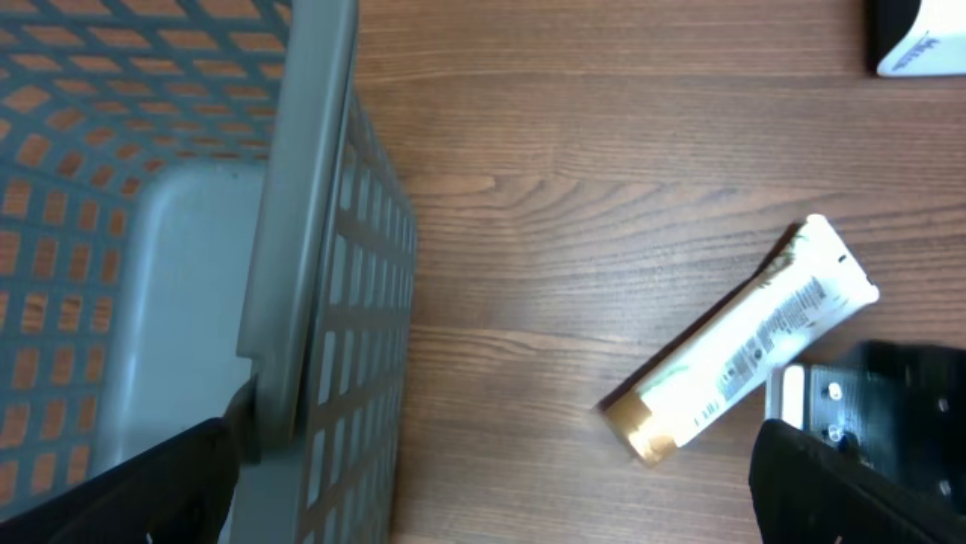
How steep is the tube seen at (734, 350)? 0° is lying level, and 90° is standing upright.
1°

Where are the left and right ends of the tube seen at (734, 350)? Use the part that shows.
(624, 443) and (860, 244)

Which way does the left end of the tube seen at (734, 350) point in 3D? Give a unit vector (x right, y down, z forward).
x=-0.76, y=0.65, z=0.03

